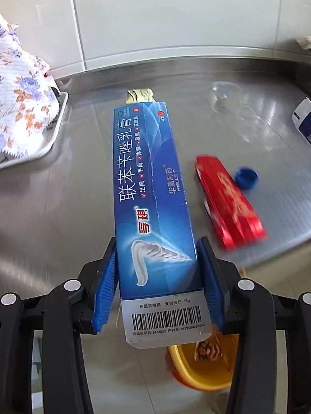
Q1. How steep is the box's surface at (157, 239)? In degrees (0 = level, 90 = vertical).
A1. 11°

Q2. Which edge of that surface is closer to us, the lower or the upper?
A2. Lower

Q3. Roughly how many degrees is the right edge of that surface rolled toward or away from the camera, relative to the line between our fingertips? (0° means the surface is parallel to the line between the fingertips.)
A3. Toward by 1°

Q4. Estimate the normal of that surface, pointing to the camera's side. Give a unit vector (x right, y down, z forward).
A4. x=-0.02, y=-0.43, z=-0.90

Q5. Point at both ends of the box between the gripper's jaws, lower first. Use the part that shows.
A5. (167, 345) and (142, 102)

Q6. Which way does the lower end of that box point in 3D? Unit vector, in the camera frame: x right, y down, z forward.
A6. x=0.10, y=0.90, z=-0.43

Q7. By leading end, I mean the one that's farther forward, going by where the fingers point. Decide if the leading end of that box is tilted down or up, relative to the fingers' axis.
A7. Up

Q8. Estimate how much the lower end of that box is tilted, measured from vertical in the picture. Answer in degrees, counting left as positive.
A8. -6

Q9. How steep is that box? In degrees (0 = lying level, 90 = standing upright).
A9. 10°

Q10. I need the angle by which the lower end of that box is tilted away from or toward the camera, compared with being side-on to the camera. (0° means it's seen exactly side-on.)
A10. Toward by 29°

